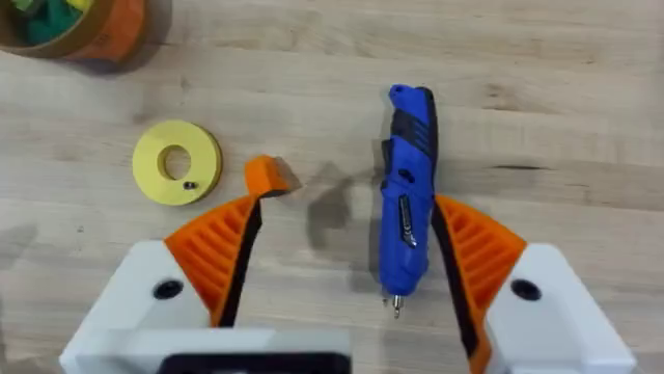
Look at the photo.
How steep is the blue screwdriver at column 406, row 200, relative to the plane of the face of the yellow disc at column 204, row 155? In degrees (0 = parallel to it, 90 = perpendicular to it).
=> 2°.
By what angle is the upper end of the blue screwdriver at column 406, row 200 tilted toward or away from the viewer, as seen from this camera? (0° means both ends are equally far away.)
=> 0°.
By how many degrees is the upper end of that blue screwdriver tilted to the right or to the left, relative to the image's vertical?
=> Right by 5°.
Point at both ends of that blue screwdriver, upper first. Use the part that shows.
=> column 416, row 85 and column 395, row 317
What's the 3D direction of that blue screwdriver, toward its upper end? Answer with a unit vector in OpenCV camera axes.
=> x=0.10, y=-0.99, z=0.02
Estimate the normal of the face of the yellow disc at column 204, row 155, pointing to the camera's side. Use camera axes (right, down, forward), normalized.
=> x=-0.06, y=0.01, z=-1.00
